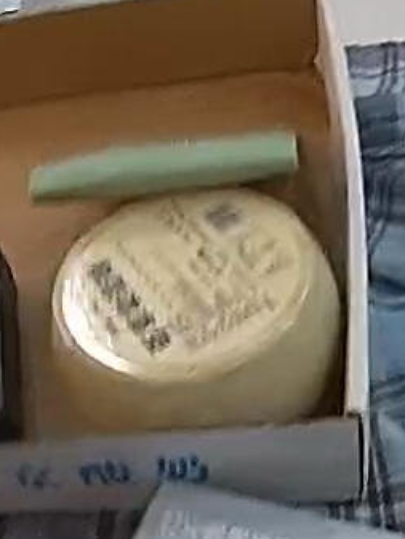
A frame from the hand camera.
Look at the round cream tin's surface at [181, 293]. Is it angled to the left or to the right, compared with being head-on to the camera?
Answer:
Left
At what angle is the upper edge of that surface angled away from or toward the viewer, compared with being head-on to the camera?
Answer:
Away by 43°
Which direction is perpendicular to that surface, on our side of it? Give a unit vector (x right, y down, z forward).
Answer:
[-0.19, -0.68, -0.71]
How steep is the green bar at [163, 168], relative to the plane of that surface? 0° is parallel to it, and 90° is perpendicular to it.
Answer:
4°
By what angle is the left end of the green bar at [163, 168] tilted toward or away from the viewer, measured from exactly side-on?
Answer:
Away by 5°
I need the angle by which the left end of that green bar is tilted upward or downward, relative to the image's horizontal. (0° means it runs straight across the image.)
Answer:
Down by 6°
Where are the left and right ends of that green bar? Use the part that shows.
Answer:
[26, 184] and [299, 153]
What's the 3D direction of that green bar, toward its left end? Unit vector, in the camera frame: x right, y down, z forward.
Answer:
[-0.99, 0.10, 0.06]
